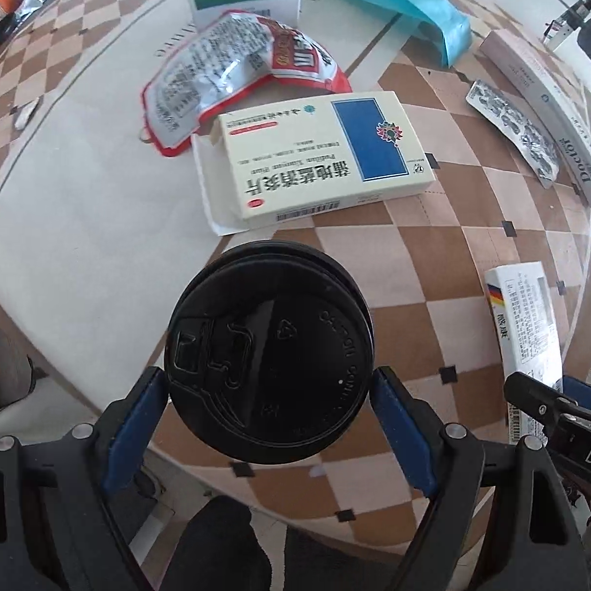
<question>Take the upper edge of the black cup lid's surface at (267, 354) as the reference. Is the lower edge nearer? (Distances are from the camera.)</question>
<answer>No.</answer>
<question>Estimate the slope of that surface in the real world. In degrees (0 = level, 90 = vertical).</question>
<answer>6 degrees.</answer>
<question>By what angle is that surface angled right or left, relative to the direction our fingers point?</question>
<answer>0 degrees.</answer>
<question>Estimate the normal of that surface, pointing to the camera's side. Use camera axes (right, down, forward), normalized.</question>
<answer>[0.10, 0.08, -0.99]</answer>
